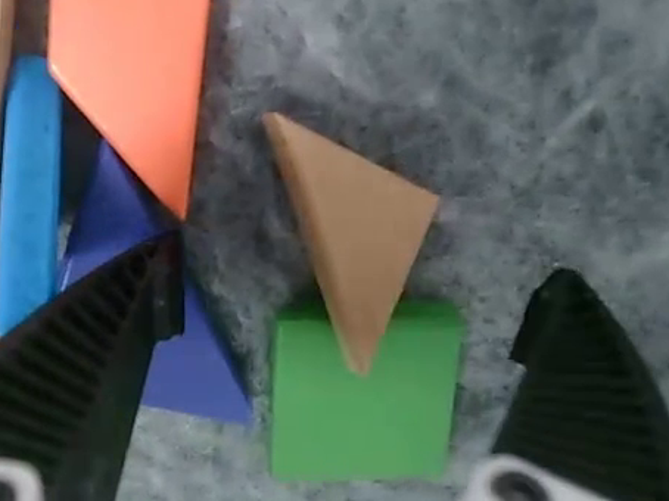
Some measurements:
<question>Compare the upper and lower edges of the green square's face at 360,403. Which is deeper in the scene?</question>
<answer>Lower.</answer>
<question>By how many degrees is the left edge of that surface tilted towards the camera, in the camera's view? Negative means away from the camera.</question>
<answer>12</answer>
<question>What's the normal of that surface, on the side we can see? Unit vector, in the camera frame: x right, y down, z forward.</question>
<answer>[0.15, 0.39, -0.91]</answer>
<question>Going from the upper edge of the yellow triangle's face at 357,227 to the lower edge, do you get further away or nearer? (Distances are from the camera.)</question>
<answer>Further away.</answer>
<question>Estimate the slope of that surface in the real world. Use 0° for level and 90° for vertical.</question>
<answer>7 degrees.</answer>
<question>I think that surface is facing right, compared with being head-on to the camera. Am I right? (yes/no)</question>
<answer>Yes.</answer>
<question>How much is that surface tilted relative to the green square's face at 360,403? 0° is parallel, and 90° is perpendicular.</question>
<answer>5 degrees.</answer>
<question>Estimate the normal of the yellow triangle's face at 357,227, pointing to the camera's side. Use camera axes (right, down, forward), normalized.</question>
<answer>[0.20, 0.31, -0.93]</answer>
